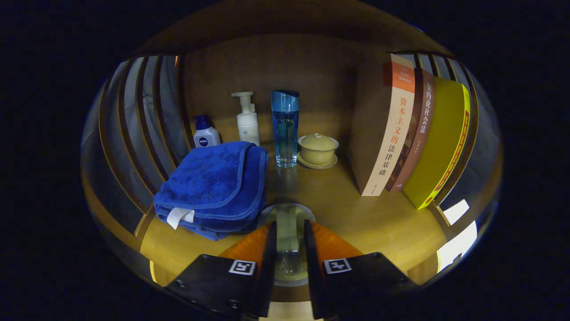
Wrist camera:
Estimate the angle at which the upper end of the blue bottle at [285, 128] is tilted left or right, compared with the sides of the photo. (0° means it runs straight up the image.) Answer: 1° right
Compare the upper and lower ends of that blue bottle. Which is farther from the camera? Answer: lower
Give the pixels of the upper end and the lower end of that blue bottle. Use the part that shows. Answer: [286, 90] and [285, 167]
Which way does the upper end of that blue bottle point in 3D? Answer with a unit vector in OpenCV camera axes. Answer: (0.01, -0.84, -0.55)
